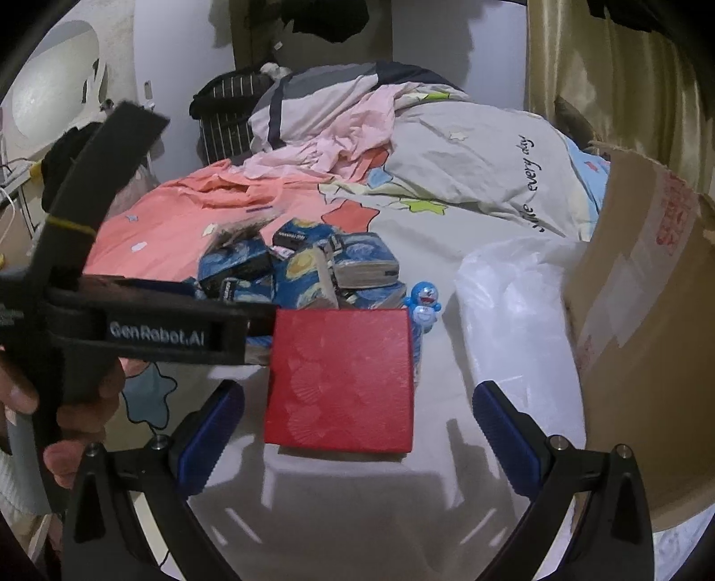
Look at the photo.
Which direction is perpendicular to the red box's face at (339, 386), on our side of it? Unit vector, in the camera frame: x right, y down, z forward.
x=-0.12, y=-0.44, z=-0.89
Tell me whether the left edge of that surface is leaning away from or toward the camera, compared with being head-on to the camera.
Away from the camera.
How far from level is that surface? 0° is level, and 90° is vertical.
25 degrees.
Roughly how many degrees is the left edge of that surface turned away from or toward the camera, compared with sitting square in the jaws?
7 degrees away from the camera.
